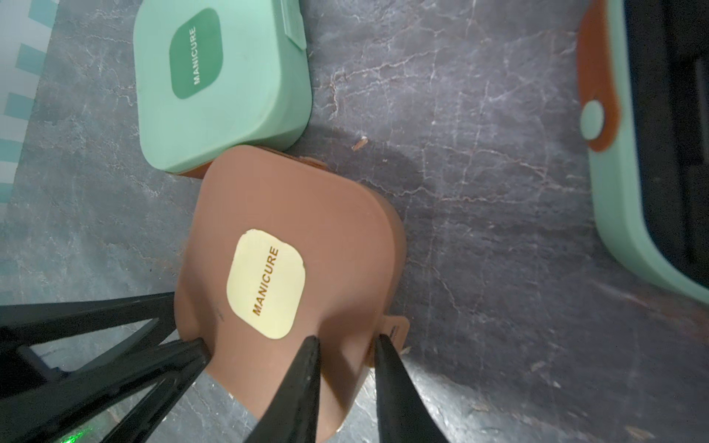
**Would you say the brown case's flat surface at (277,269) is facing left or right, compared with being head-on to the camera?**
Left.

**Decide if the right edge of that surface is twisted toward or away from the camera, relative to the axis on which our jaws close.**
Toward the camera.

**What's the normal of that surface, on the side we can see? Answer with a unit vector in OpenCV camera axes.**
x=-0.36, y=-0.02, z=-0.93

